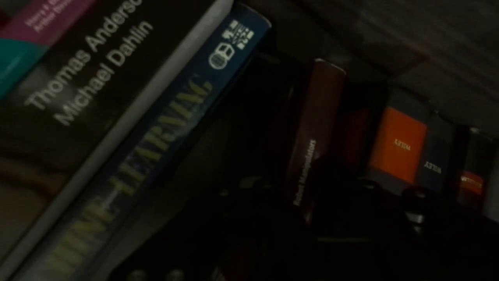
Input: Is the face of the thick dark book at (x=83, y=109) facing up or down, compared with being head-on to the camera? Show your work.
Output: Normal (right, down, forward): x=0.24, y=-0.11, z=-0.97
Result: Up.
